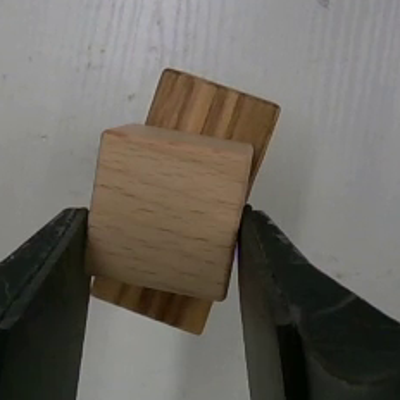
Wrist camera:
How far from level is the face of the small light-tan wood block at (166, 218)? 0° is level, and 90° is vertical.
4°
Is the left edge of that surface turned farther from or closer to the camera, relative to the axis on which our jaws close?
farther
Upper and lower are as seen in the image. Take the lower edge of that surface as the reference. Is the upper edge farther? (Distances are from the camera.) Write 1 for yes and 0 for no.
0
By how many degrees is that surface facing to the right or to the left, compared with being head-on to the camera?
11° left
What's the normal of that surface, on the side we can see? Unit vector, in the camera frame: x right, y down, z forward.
[-0.14, 0.20, -0.97]
